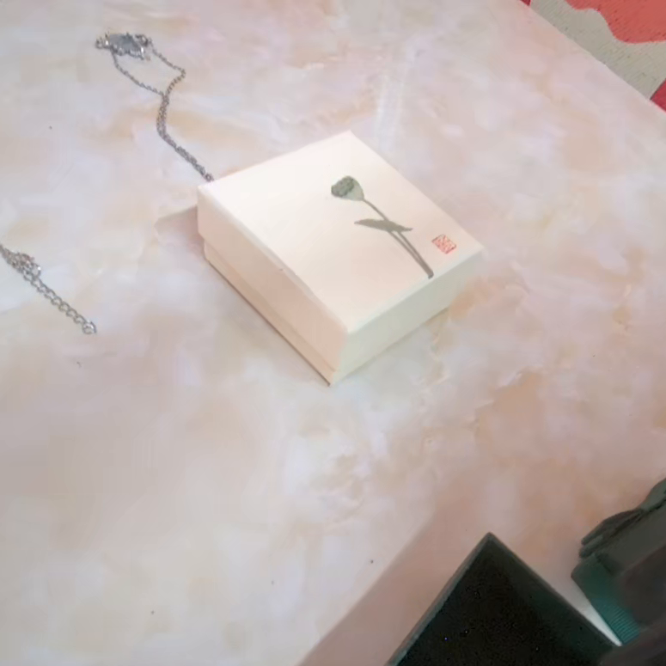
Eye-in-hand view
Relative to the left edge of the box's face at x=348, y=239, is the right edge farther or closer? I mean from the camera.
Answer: farther
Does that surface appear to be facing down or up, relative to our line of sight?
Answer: up
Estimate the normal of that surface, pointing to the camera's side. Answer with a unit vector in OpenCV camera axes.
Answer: (0.18, -0.68, -0.71)
